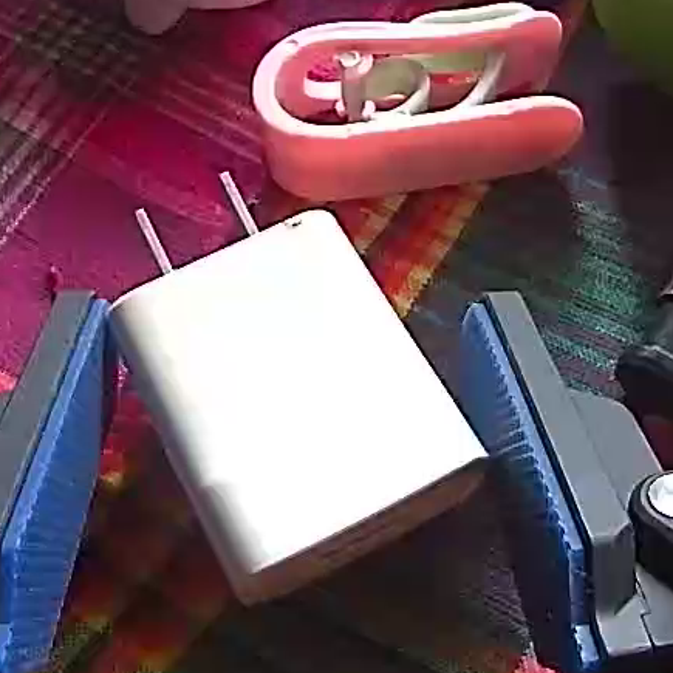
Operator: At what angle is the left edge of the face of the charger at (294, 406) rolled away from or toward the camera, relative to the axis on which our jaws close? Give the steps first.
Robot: Normal (right, down, forward): (-0.01, -0.45, -0.89)
Line between the fingertips: (1.00, -0.01, 0.06)
Result: Away by 4°.
